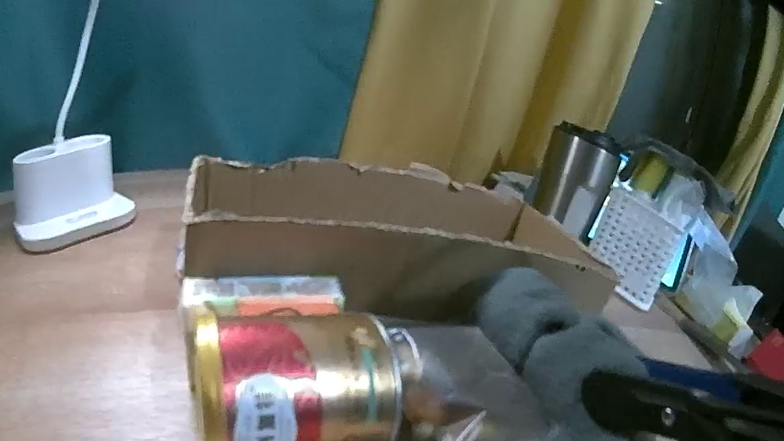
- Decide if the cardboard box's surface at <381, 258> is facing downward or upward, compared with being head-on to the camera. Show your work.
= Normal (right, down, forward): x=0.33, y=0.44, z=-0.84
Result: Downward.
